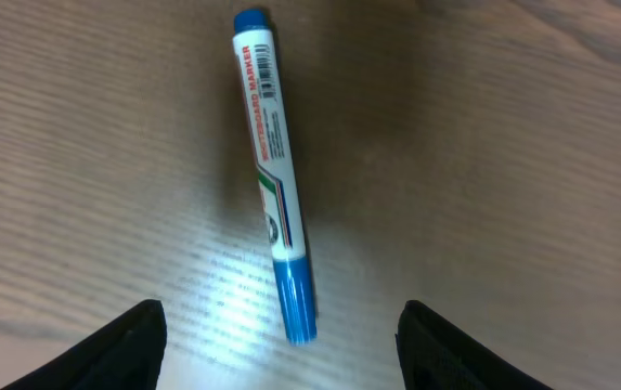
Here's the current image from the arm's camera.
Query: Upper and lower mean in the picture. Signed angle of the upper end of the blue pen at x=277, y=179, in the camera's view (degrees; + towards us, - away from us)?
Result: 7
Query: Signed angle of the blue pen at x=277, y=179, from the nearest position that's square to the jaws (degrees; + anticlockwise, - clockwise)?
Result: 11
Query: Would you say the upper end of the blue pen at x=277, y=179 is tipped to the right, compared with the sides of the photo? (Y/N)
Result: N
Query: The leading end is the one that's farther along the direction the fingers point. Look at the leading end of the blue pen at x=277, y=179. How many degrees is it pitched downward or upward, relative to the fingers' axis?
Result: up by 72°
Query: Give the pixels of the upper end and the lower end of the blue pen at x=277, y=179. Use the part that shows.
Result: x=249, y=9 and x=305, y=342
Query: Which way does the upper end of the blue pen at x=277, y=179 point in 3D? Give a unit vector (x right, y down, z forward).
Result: (-0.15, -0.98, -0.15)
